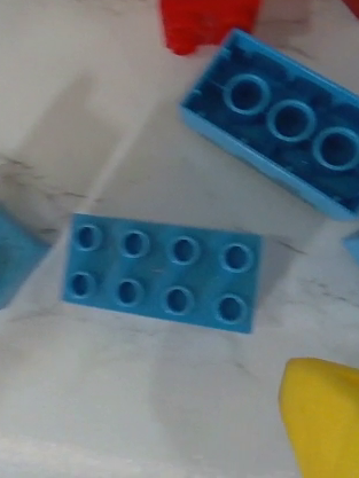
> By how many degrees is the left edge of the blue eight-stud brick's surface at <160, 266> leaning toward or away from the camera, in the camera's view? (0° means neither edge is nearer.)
5 degrees away
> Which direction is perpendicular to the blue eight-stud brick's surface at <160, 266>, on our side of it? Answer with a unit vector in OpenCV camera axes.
x=-0.04, y=-0.01, z=-1.00
